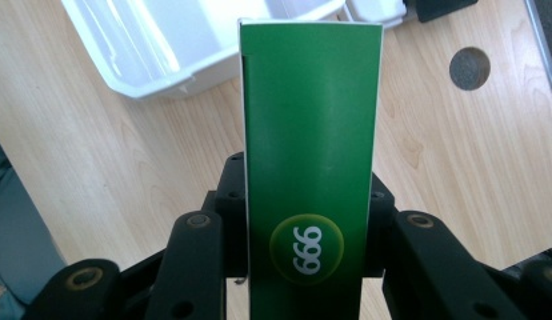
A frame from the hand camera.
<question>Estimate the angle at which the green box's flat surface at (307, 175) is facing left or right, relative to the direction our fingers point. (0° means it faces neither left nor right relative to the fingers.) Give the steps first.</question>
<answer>Normal (right, down, forward): [0.01, 0.24, -0.97]
Fingers: [-0.03, -0.31, 0.95]
Result: 1 degree left</answer>
